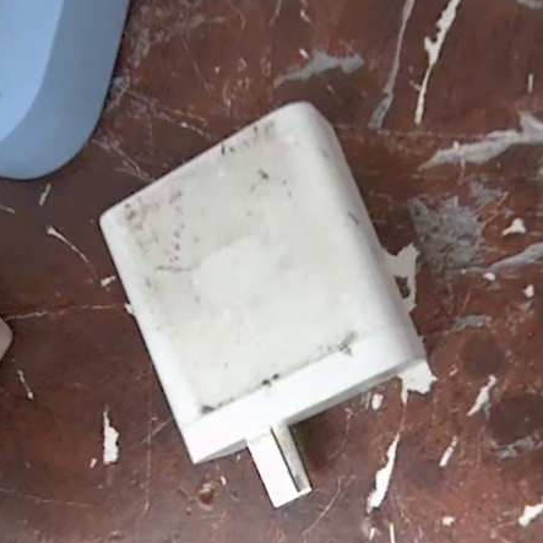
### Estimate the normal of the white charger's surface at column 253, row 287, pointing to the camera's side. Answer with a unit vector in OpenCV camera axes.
(-0.31, -0.10, -0.94)

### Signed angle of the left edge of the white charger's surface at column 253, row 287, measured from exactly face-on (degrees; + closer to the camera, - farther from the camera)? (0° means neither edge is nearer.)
-20

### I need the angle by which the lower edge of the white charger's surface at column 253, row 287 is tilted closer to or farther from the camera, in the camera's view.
Closer by 5 deg.

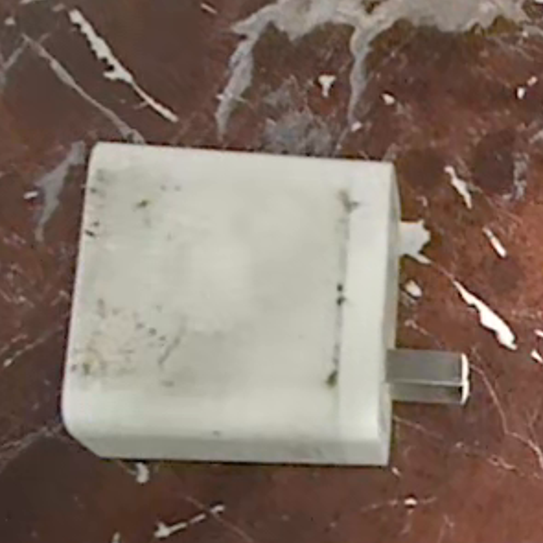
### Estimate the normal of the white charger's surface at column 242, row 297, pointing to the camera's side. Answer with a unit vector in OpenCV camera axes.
(-0.14, -0.34, -0.93)

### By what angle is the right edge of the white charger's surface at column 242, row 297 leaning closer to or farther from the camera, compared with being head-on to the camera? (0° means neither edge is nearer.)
Closer by 10 deg.

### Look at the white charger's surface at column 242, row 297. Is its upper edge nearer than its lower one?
No.

